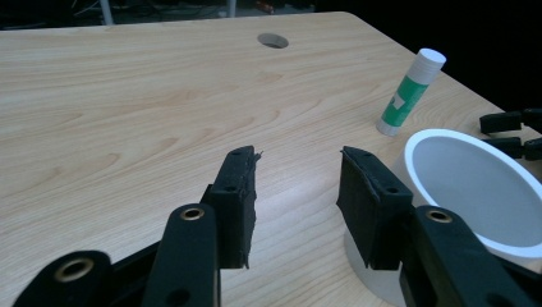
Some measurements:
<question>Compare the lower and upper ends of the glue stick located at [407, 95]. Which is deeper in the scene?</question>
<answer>Lower.</answer>
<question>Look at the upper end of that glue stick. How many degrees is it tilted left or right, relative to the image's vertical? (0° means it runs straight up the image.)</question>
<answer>33° right.</answer>
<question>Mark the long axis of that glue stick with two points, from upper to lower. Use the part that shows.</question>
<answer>[435, 51] and [383, 133]</answer>
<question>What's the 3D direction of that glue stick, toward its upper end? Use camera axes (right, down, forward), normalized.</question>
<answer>x=0.18, y=-0.67, z=-0.72</answer>
